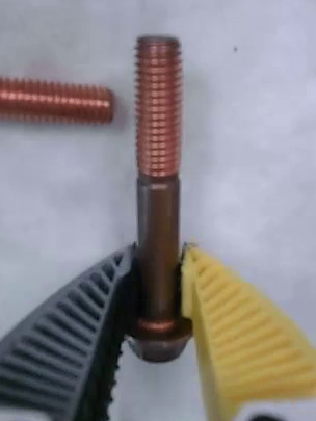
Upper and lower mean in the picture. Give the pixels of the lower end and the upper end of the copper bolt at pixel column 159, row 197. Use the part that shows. column 160, row 361 and column 157, row 36
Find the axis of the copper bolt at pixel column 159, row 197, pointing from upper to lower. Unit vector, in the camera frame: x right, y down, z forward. (0.01, 0.91, 0.42)
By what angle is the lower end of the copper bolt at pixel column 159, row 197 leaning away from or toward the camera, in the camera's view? 26 degrees away.
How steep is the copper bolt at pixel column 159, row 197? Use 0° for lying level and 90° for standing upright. 2 degrees.
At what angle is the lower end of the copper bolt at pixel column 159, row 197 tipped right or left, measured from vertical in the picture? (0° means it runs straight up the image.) 1 degree right.
